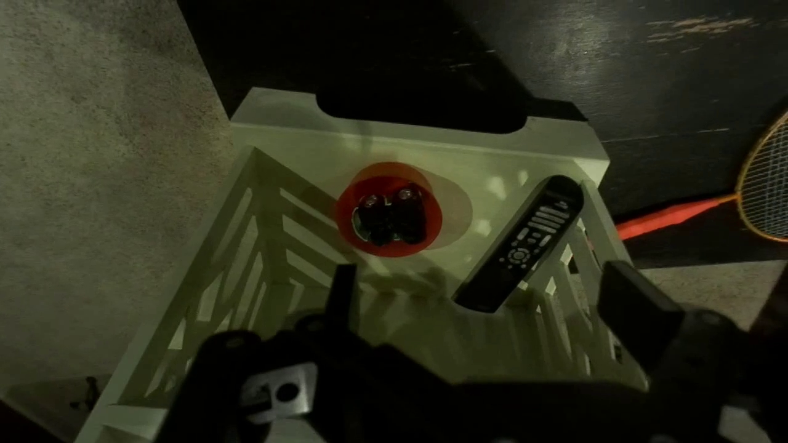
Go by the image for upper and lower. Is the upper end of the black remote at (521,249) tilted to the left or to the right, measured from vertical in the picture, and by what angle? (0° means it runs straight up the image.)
39° to the right

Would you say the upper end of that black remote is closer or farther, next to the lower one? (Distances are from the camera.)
closer

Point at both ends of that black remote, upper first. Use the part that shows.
(576,182) and (469,313)

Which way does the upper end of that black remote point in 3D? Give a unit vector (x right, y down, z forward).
[0.32, -0.66, -0.68]

